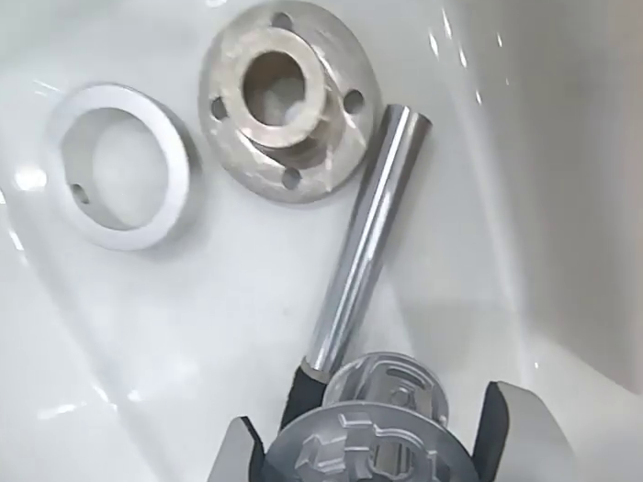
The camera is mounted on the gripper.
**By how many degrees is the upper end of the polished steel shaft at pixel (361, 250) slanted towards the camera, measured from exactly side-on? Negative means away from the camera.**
5

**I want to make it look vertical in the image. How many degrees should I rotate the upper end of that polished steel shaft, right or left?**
Turn it left by 18°.

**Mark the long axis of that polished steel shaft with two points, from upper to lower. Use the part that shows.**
(408, 107) and (321, 376)

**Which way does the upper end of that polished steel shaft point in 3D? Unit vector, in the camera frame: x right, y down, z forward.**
(0.30, -0.95, -0.09)

